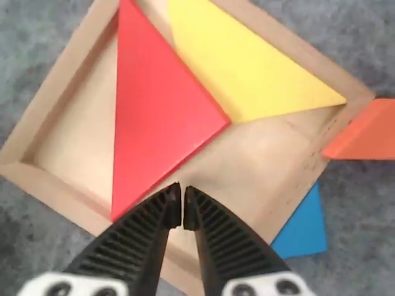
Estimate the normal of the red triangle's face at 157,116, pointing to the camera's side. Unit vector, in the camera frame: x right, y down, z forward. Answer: x=-0.07, y=0.12, z=-0.99
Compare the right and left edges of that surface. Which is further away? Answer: Left.
